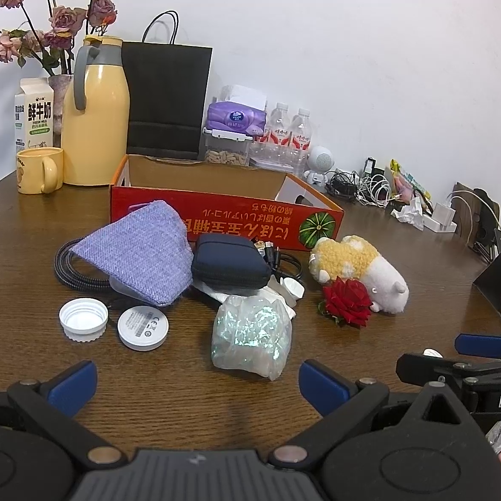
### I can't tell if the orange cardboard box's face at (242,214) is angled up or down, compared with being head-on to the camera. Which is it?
down

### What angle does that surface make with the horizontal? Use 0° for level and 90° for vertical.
88°

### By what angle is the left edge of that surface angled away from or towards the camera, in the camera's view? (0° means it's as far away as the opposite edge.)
15° towards

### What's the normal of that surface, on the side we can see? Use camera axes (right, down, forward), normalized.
[0.25, 0.49, -0.83]

